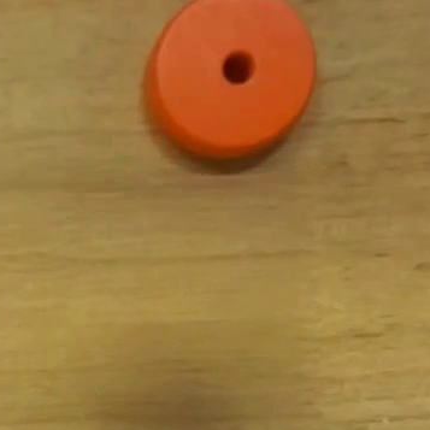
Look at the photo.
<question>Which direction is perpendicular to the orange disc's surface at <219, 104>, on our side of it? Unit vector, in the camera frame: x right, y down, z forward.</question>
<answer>x=0.21, y=-0.14, z=-0.97</answer>
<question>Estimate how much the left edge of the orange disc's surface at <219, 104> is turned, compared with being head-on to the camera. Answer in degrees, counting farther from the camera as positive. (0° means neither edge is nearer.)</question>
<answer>-12</answer>
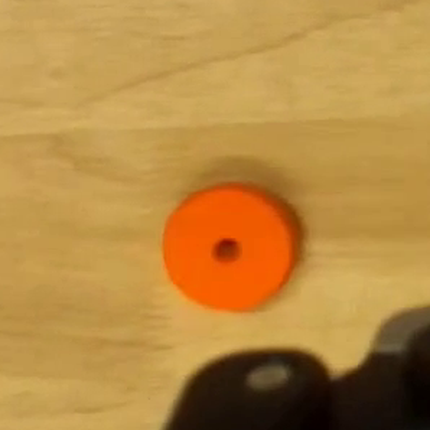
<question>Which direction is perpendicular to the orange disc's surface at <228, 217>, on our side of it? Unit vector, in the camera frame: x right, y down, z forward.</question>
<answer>x=-0.23, y=0.19, z=-0.95</answer>
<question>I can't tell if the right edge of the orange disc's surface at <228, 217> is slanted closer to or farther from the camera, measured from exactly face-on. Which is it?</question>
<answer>Closer to the camera.</answer>
